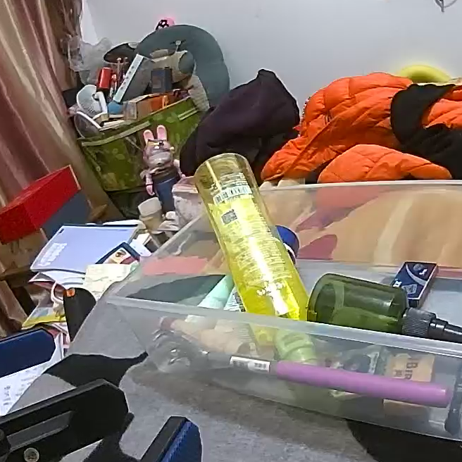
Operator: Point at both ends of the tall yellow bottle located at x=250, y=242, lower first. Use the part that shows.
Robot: x=285, y=328 and x=216, y=156
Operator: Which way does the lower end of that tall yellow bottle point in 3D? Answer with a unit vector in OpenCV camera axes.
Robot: [0.26, 0.68, -0.68]
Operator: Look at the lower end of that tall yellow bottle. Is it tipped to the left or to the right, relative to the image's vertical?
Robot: right
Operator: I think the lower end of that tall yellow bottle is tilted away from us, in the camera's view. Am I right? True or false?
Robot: false
